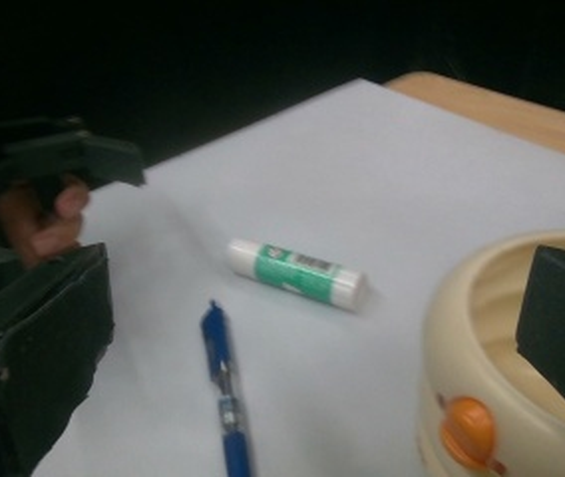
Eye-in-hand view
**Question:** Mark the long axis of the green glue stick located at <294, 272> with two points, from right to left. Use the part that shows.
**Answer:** <362, 294> and <227, 250>

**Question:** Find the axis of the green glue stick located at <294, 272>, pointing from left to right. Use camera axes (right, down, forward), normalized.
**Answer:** [0.85, 0.24, -0.47]

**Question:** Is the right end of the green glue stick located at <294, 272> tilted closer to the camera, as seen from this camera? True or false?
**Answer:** True.

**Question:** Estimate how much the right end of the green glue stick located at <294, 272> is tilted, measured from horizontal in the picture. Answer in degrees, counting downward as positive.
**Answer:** 18

